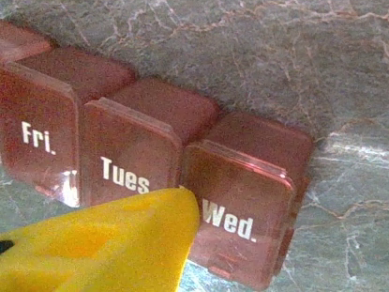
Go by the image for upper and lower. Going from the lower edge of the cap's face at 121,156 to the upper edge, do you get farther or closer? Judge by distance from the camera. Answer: Closer
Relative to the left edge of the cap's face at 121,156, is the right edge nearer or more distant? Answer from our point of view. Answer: Nearer
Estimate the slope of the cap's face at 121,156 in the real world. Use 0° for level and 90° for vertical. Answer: 1°
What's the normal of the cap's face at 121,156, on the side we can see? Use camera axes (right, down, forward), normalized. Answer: x=-0.50, y=0.48, z=-0.72
